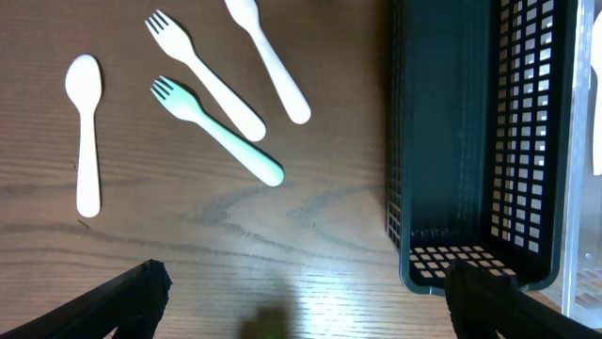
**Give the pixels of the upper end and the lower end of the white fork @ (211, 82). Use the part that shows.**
(151, 15) and (262, 138)

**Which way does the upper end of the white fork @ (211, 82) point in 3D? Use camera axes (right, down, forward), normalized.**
x=-0.67, y=-0.74, z=-0.08

